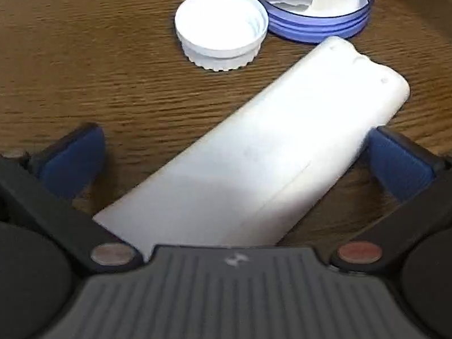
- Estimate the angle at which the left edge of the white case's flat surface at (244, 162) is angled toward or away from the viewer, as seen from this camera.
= 7 degrees toward.
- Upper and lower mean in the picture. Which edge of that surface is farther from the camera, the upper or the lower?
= Upper.
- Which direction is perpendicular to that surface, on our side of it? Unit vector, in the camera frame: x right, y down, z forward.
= (0.07, -0.51, -0.85)
